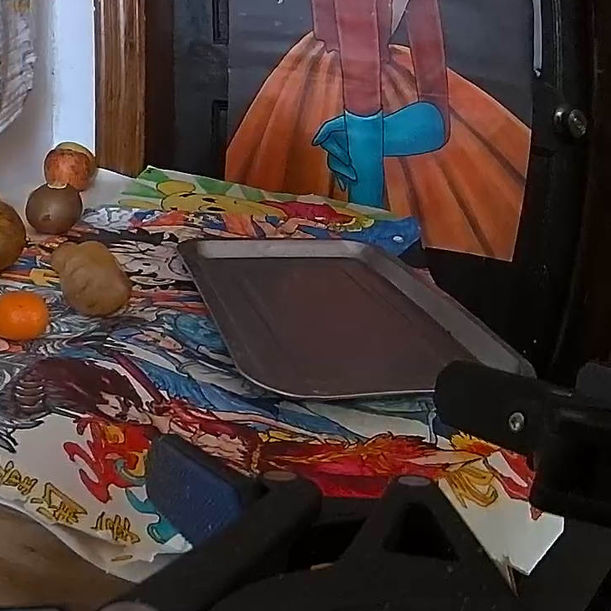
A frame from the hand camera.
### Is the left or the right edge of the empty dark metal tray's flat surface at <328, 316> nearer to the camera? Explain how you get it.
Normal (right, down, forward): x=0.15, y=-0.93, z=-0.34
Result: Left

